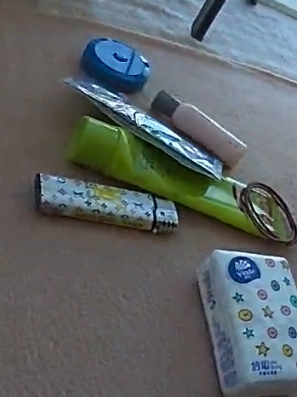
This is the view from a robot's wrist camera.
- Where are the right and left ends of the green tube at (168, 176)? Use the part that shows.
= (262, 224) and (73, 132)
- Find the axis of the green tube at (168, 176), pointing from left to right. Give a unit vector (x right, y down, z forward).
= [0.83, 0.37, 0.41]
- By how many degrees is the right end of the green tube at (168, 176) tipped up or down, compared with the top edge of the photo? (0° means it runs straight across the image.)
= 26 degrees down
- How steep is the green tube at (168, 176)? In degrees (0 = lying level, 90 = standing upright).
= 6 degrees
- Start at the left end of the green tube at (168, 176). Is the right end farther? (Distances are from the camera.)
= yes
